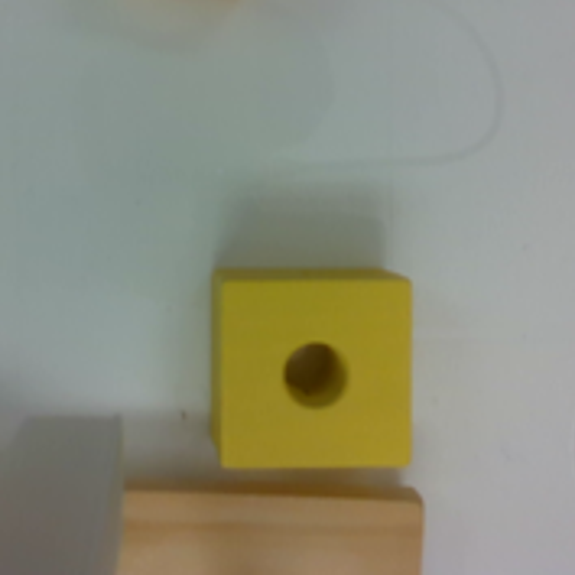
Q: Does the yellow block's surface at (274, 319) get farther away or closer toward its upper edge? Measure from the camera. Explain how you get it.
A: Normal (right, down, forward): x=0.16, y=0.14, z=-0.98
Result: closer
